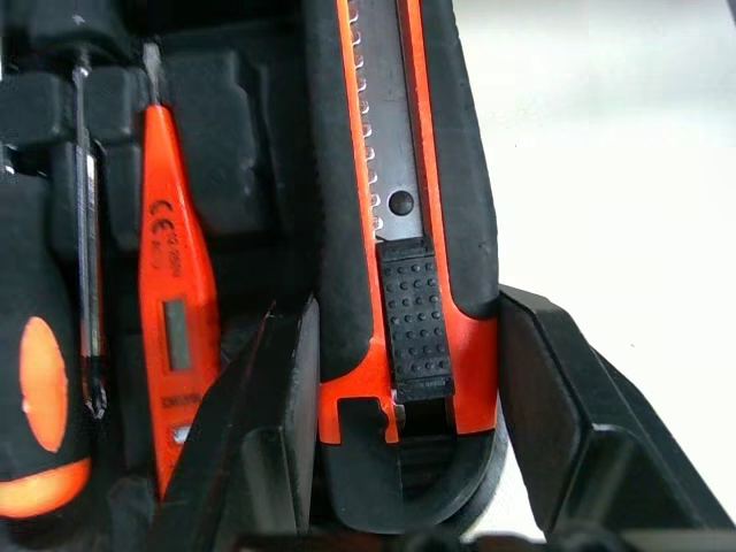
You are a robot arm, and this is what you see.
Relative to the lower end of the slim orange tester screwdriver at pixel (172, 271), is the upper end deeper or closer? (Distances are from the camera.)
deeper

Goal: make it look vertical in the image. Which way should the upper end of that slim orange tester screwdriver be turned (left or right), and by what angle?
turn it right by 4 degrees

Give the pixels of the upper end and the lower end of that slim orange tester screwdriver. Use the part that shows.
(158, 44) and (188, 491)

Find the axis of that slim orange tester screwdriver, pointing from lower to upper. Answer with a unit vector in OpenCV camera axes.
(-0.14, -0.98, 0.17)

